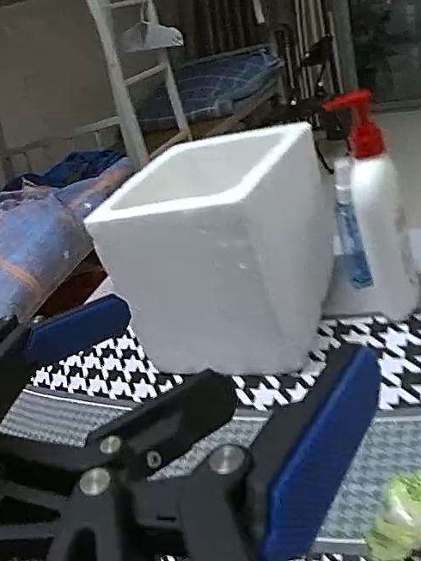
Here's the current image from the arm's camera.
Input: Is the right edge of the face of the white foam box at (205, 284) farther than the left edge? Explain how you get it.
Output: Normal (right, down, forward): [-0.41, 0.56, -0.72]
Result: no
